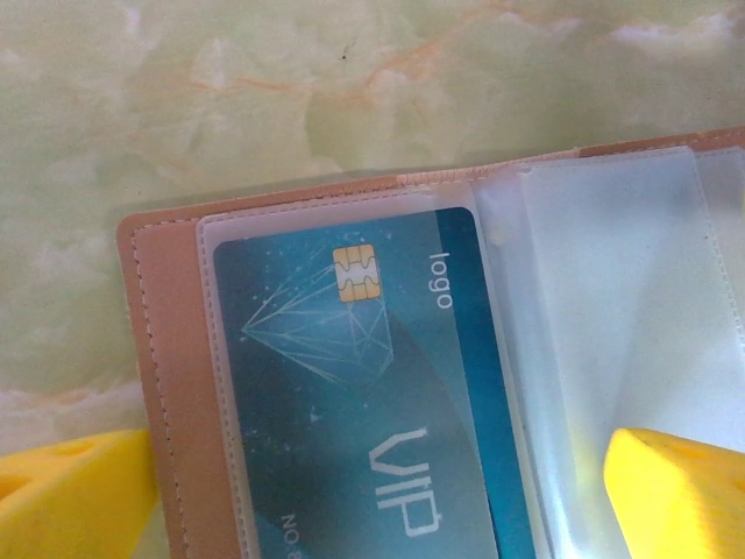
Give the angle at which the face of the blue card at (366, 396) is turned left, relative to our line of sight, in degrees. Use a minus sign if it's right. -6
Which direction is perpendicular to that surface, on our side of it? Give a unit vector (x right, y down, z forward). (0.12, -0.08, -0.99)
